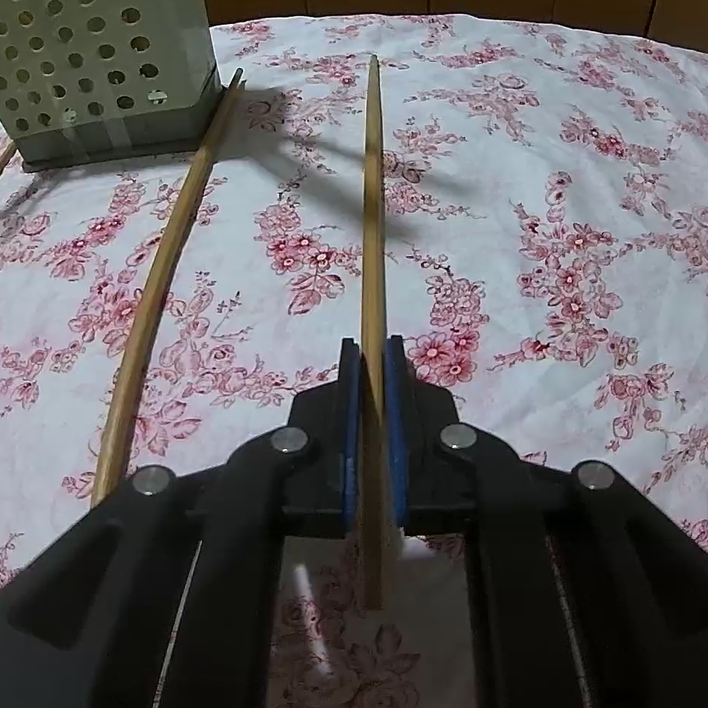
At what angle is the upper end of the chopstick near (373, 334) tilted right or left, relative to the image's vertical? 0 degrees
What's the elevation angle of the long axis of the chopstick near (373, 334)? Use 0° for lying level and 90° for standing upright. 1 degree
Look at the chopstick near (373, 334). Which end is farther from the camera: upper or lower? Upper
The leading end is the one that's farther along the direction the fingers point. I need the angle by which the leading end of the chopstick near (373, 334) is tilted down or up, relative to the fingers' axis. Up by 34 degrees
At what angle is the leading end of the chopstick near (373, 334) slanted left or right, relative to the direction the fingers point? 0 degrees
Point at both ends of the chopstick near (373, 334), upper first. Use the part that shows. (372, 55) and (374, 609)
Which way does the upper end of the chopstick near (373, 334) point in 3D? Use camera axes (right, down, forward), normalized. (0.02, -0.89, 0.45)
